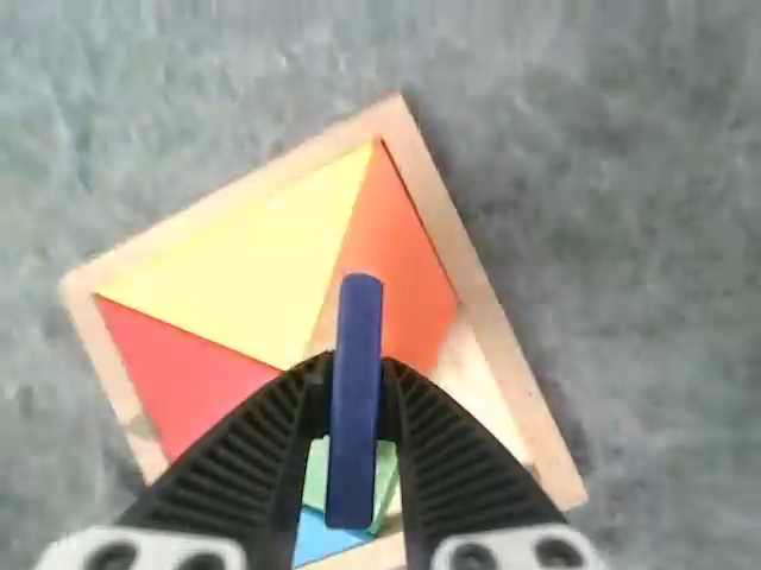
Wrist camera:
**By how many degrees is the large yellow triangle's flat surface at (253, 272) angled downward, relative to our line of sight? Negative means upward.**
1

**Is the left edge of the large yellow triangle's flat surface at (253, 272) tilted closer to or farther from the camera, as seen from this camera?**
Farther from the camera

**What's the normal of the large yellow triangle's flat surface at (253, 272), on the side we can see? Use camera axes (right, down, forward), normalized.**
x=-0.23, y=0.04, z=-0.97

